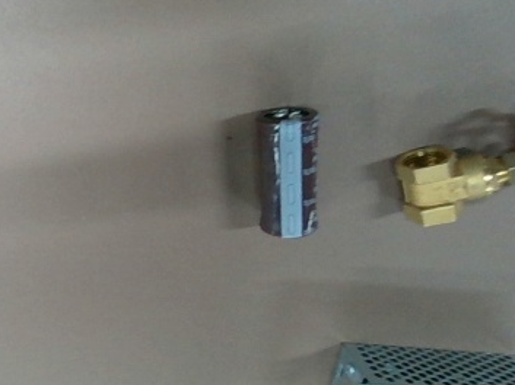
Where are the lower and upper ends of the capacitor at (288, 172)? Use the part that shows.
(288, 236) and (287, 106)
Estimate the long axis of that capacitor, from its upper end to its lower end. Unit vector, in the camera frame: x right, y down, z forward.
(0.02, 0.93, 0.36)
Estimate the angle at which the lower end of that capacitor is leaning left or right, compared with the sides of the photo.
0°.
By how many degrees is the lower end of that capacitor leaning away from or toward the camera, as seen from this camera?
Away by 20°.
